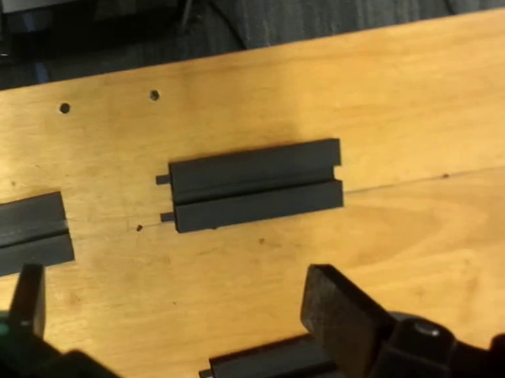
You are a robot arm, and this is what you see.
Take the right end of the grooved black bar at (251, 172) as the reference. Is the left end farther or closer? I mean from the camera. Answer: closer
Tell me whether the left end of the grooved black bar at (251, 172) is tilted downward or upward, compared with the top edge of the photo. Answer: down
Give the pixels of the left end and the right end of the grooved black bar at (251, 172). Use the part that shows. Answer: (171, 187) and (341, 156)
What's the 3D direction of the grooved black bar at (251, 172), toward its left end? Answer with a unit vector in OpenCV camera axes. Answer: [-0.94, 0.17, -0.30]
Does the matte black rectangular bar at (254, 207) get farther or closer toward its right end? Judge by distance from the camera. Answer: farther
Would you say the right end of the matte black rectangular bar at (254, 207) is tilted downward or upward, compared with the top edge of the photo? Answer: up
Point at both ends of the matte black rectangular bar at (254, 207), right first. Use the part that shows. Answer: (343, 192) and (175, 221)
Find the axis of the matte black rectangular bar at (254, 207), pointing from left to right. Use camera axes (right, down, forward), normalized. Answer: [0.94, -0.16, 0.31]
